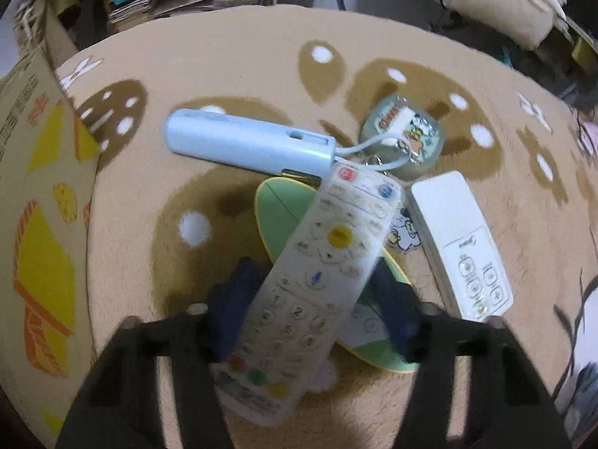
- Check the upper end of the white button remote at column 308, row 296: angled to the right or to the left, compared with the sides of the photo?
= right
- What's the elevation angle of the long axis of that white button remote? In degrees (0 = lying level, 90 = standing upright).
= 2°
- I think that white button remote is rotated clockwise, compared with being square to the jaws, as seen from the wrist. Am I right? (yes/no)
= yes
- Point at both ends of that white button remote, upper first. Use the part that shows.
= column 367, row 167 and column 242, row 416
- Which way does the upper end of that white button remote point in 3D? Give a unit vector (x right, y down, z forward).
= x=0.45, y=-0.85, z=0.28
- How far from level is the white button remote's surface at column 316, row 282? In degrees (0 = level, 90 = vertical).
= 5°
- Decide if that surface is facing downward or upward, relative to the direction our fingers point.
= up
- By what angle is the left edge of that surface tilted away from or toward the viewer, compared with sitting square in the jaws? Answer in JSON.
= {"direction": "toward", "degrees": 1}
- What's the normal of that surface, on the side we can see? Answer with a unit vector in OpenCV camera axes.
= x=-0.02, y=-0.33, z=-0.94
